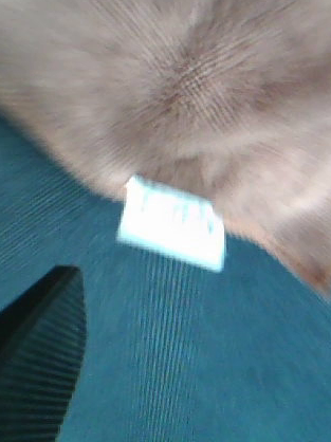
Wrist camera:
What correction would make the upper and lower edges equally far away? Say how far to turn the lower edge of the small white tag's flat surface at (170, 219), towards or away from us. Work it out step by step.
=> Normal (right, down, forward): (0.01, 0.64, -0.77)
Result: Turn it towards us by 39°
